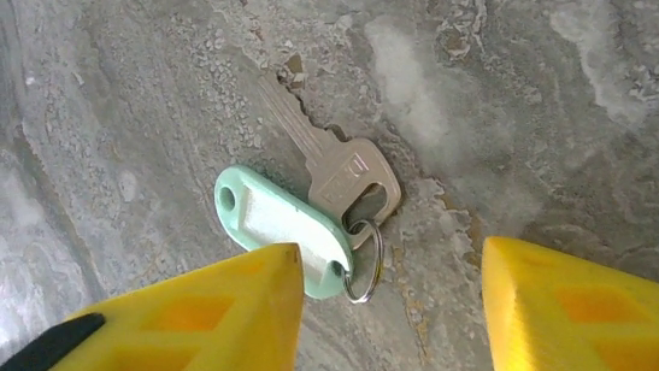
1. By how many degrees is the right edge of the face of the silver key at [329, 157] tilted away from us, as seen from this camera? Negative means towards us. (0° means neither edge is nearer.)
-38
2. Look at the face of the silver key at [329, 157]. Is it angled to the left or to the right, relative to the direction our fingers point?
Left
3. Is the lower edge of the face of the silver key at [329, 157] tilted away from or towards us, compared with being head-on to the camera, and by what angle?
1° away
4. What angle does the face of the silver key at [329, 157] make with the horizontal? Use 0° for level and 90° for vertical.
3°
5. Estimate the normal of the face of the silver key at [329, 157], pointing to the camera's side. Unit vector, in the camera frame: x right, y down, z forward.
(-0.62, 0.06, -0.78)
